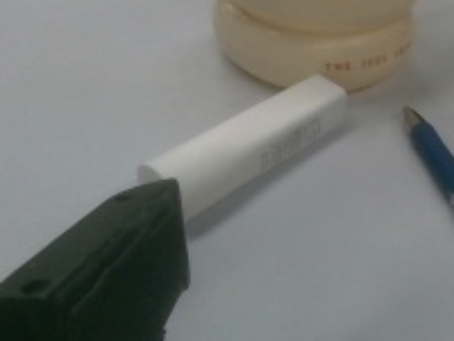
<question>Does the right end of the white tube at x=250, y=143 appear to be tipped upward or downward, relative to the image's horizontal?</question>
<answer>Upward.</answer>
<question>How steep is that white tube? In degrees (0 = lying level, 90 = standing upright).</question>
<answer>2 degrees.</answer>
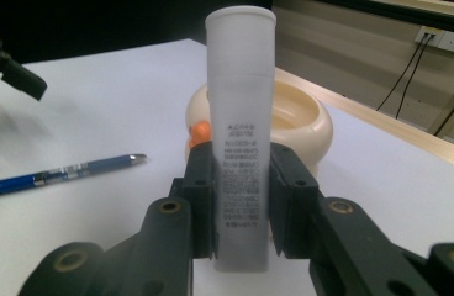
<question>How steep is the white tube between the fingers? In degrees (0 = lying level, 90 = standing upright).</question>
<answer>57 degrees.</answer>
